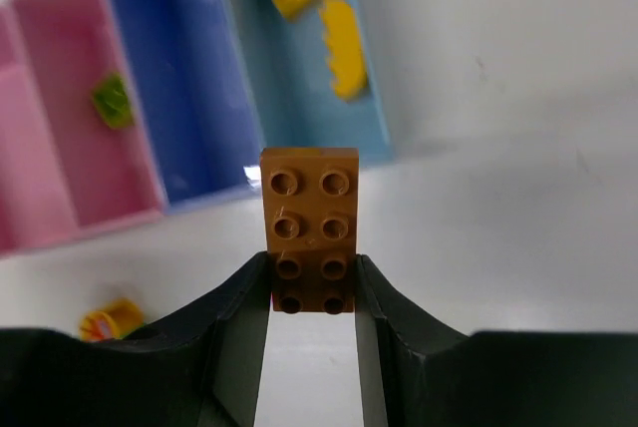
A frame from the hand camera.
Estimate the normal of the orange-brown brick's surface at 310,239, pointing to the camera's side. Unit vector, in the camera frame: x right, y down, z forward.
[-0.01, 0.41, -0.91]

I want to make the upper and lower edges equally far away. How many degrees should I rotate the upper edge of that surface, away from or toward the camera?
Turn it away from the camera by 28°

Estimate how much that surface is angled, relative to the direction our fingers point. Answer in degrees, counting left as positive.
-1

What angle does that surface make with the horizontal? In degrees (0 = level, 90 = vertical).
20°

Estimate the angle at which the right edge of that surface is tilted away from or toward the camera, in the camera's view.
Toward the camera by 2°

